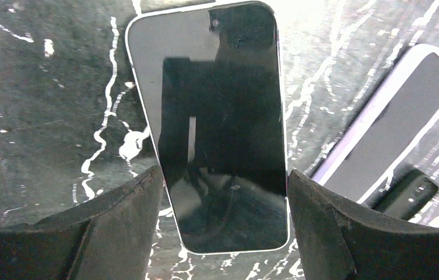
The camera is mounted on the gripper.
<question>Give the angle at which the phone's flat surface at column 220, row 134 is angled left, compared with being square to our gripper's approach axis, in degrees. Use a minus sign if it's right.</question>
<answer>2</answer>
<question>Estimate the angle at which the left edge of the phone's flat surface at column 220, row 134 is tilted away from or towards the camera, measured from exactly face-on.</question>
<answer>away from the camera by 4°</answer>
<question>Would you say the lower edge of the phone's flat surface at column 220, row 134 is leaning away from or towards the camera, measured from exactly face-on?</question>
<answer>away from the camera</answer>
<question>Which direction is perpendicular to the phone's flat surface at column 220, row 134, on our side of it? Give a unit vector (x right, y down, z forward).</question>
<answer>x=-0.06, y=0.34, z=-0.94</answer>
